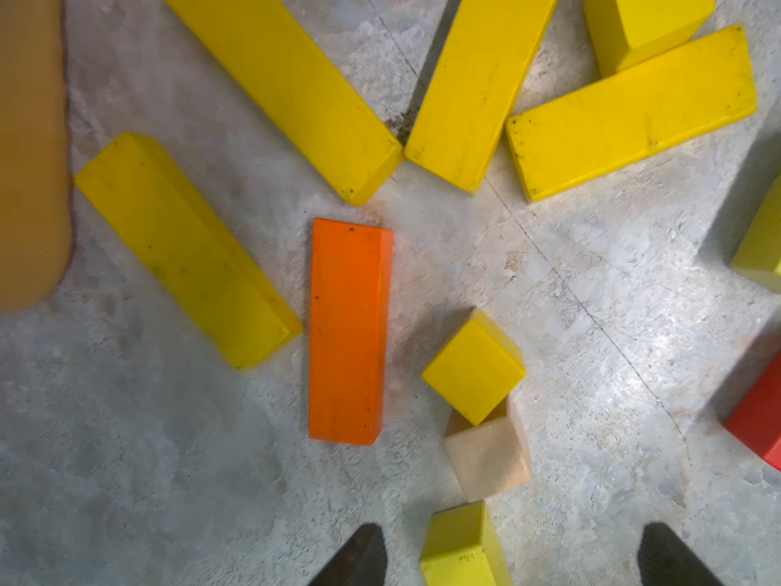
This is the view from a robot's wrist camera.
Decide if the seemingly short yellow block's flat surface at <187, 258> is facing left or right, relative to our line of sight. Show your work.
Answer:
Normal (right, down, forward): (-0.28, 0.11, -0.95)
Result: left
